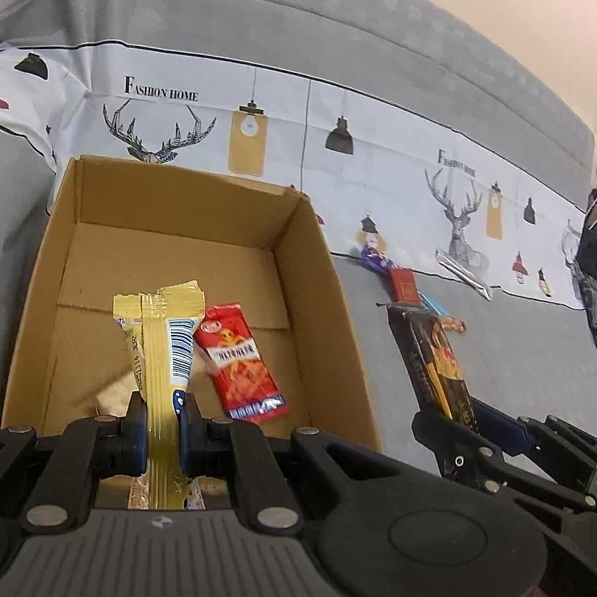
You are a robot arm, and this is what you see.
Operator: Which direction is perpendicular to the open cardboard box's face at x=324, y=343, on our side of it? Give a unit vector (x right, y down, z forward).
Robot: x=-0.87, y=-0.15, z=-0.47
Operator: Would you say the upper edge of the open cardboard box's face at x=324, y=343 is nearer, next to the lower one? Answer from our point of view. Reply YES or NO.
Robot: NO
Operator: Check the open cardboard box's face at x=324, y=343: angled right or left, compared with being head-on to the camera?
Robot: left
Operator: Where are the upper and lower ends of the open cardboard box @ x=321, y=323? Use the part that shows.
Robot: x=282, y=192 and x=348, y=457
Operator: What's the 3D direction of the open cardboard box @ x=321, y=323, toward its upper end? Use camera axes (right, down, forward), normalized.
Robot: x=-0.19, y=-0.79, z=0.59
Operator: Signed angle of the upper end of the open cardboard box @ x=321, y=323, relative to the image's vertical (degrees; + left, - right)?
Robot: 14
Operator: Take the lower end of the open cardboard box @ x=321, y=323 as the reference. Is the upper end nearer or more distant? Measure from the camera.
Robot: more distant
